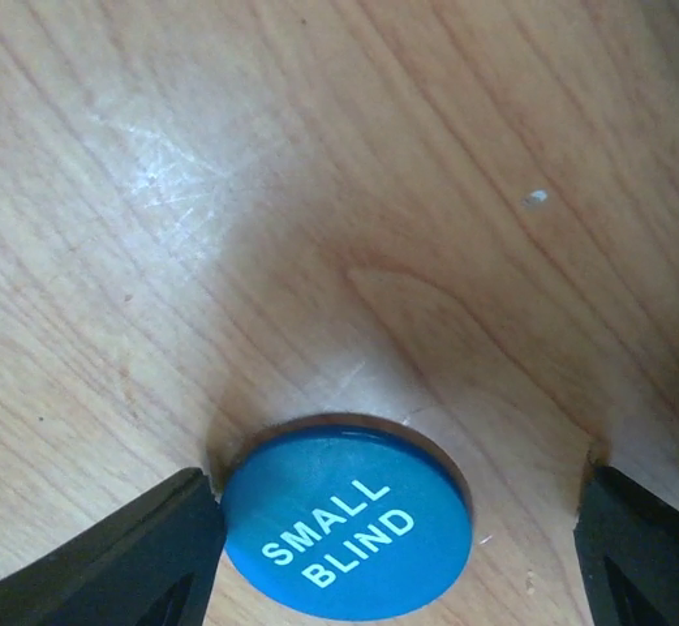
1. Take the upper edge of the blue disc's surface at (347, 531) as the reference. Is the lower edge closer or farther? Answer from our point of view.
farther
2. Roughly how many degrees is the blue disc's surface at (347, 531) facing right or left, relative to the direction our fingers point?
left by 1°
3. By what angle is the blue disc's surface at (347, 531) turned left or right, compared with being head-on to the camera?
left by 9°
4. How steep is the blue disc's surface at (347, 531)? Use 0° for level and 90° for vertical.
2°
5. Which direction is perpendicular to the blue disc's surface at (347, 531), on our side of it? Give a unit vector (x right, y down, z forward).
[-0.14, 0.38, -0.92]
